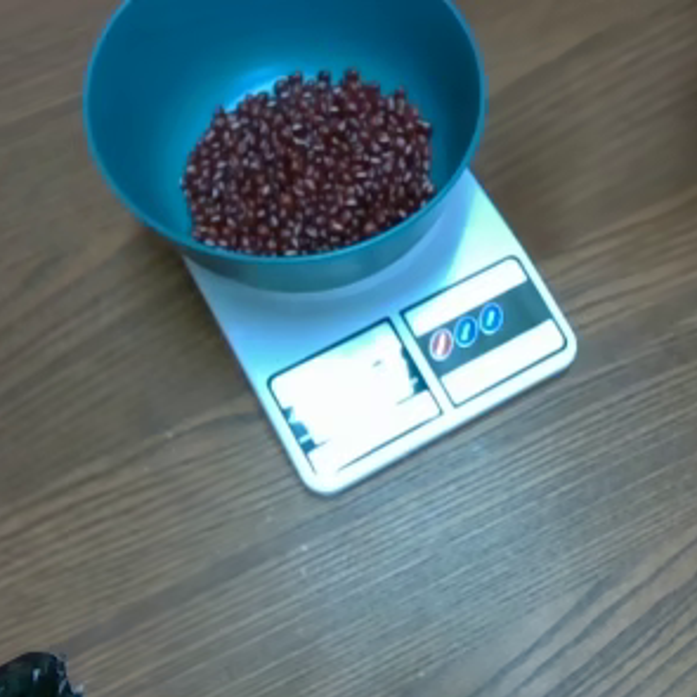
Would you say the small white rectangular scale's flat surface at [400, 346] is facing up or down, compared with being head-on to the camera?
Up.
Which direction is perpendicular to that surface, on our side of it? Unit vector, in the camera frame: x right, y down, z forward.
[-0.03, -0.30, -0.95]
